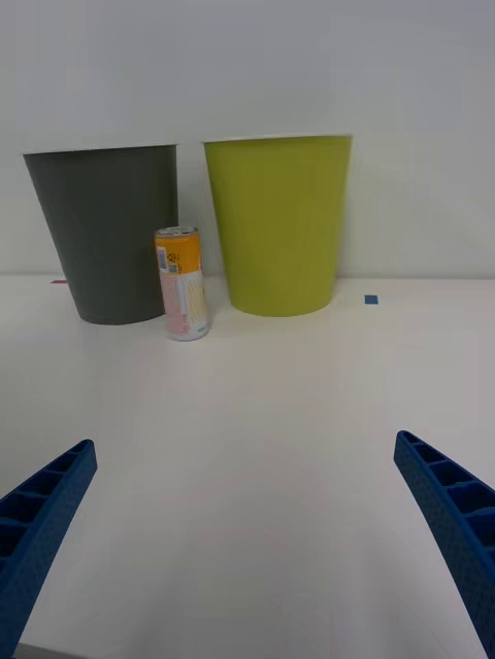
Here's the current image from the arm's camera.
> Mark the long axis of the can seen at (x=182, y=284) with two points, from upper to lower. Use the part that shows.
(x=175, y=226) and (x=188, y=340)
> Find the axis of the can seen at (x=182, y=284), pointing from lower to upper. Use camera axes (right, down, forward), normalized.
[-0.04, -0.90, -0.44]
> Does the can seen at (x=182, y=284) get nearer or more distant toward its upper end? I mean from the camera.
Nearer
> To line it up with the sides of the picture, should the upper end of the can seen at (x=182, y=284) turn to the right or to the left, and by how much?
Turn it to the right by 7°
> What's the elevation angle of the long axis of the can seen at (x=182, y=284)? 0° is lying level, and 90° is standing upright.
89°
